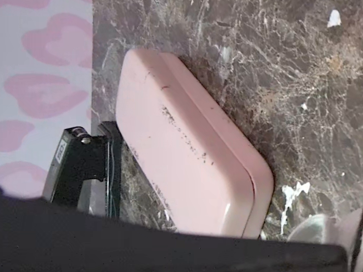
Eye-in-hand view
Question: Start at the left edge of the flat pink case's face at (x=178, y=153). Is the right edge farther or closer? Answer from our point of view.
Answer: Closer.

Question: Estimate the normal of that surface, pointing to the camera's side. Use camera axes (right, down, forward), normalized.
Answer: (-0.92, 0.04, -0.39)

